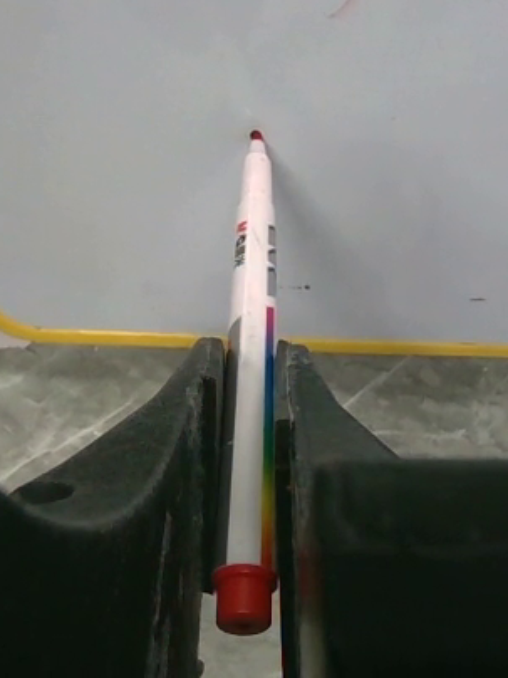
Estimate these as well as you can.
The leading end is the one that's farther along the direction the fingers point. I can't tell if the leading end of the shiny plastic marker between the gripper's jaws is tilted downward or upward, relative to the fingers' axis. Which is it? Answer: Downward.
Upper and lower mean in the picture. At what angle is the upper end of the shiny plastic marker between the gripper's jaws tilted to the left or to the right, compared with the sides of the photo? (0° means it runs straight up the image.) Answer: 2° to the right.
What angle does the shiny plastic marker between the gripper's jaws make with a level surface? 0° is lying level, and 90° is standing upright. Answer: 37°.
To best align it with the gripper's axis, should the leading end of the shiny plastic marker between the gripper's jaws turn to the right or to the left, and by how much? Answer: Turn it 1° to the right.
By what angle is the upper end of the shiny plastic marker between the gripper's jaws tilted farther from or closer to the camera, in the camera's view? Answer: 48° farther from the camera.
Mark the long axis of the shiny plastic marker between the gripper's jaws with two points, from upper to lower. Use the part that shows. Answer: x=258, y=131 and x=244, y=633
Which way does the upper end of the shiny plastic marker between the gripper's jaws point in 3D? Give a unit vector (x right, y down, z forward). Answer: (0.02, -0.71, 0.70)
